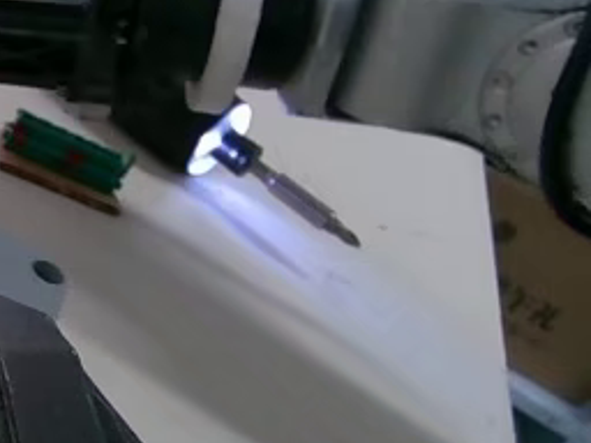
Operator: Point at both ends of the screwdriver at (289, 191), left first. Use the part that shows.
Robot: (222, 141) and (359, 245)
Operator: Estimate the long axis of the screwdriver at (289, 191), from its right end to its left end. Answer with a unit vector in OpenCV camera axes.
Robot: x=-0.66, y=-0.54, z=-0.52
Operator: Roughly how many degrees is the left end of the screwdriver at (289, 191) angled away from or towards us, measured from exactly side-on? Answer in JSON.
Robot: {"direction": "towards", "degrees": 30}
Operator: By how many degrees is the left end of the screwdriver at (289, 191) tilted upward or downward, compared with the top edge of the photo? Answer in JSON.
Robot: {"direction": "up", "degrees": 37}
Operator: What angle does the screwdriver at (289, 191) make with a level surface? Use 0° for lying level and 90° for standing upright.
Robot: 11°
